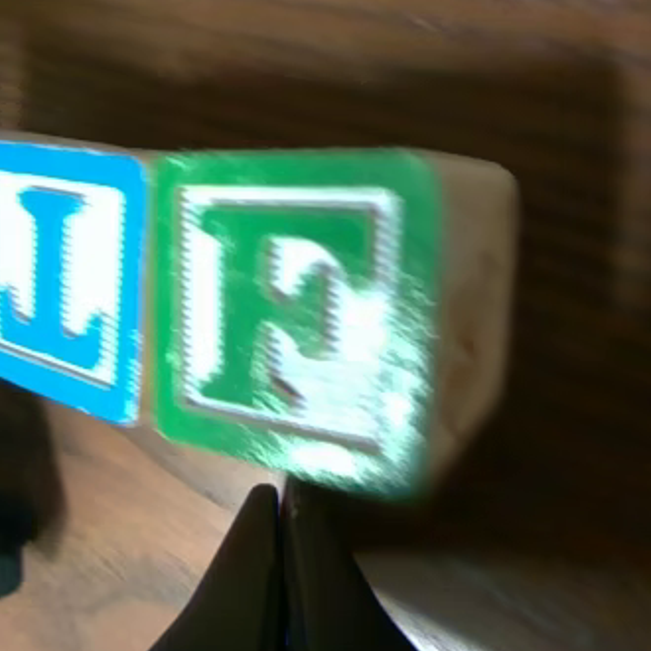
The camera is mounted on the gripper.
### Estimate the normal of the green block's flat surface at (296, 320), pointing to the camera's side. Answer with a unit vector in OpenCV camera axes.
(-0.42, 0.17, -0.89)

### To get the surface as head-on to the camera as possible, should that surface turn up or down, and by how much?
turn it up by 11 deg

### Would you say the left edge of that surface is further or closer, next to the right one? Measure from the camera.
further

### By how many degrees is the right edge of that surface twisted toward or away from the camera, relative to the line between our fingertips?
toward by 29 deg

